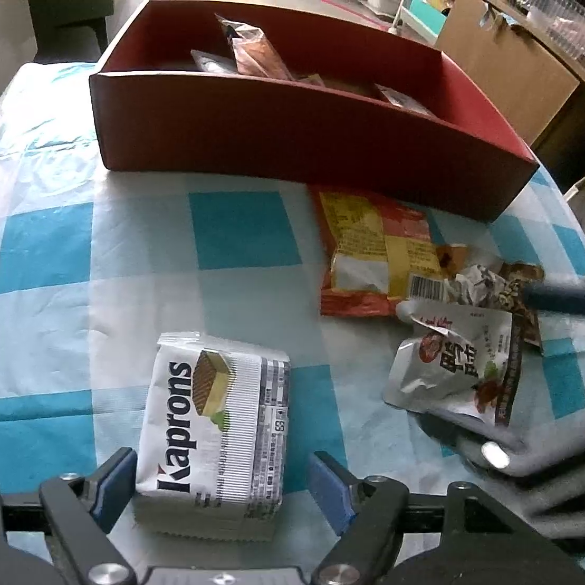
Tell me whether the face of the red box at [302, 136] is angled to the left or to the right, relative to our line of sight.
Right.
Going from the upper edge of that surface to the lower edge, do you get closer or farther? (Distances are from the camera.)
Farther.
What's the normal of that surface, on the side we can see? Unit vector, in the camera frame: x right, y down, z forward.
x=0.08, y=0.84, z=-0.53
